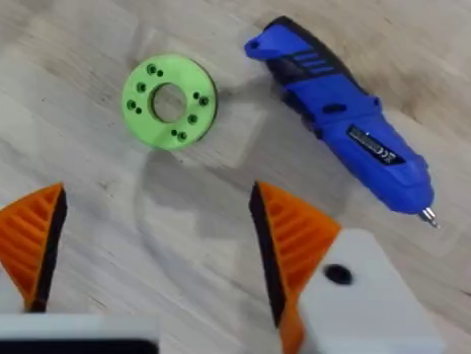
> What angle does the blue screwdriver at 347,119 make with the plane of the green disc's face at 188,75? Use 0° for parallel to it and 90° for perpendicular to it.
2 degrees
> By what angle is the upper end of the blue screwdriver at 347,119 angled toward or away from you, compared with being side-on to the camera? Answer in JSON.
{"direction": "toward", "degrees": 10}
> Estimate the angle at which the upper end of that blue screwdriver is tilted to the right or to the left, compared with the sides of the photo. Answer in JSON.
{"direction": "left", "degrees": 38}
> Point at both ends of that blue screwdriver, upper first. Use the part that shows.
271,21 and 432,229
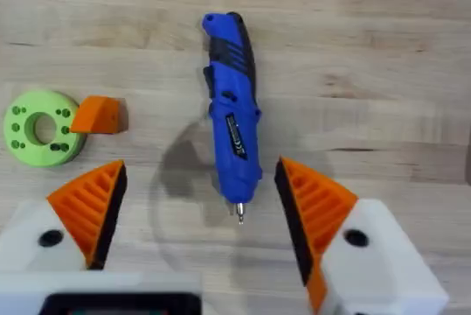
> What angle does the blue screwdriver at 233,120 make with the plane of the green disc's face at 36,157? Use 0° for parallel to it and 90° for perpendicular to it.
3 degrees
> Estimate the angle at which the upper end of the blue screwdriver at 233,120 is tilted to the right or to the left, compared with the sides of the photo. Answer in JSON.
{"direction": "left", "degrees": 4}
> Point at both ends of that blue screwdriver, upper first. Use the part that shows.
226,11 and 241,223
